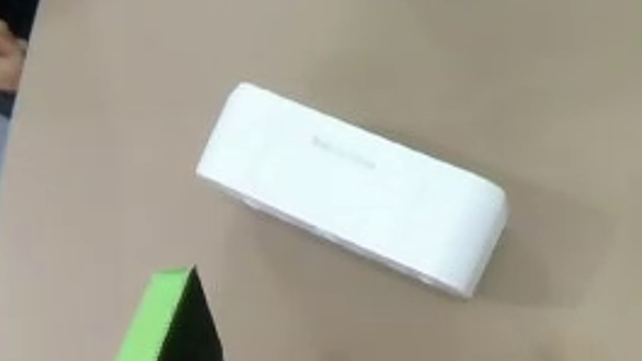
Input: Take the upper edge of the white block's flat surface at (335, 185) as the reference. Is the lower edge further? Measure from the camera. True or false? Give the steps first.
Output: Normal (right, down, forward): x=-0.22, y=-0.25, z=-0.94
Result: false
